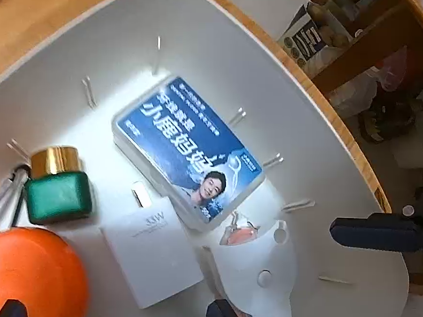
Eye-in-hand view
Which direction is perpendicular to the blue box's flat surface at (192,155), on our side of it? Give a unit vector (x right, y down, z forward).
[0.32, -0.22, -0.92]

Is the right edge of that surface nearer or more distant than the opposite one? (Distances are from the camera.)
more distant

